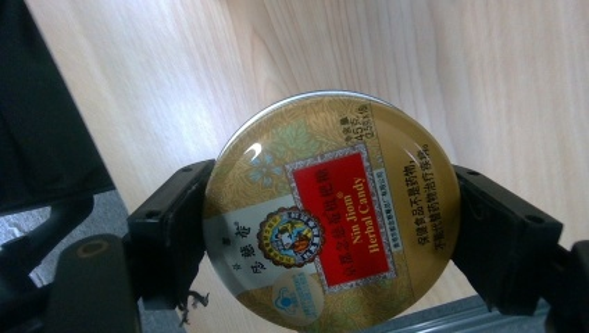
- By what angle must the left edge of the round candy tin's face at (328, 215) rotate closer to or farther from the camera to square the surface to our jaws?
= 0 deg
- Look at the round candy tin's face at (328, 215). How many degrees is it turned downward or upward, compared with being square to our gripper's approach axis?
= up by 6 deg
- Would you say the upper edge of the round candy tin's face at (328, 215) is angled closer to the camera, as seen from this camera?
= yes
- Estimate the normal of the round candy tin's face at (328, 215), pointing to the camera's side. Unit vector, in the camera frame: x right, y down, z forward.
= (0.01, 0.21, -0.98)
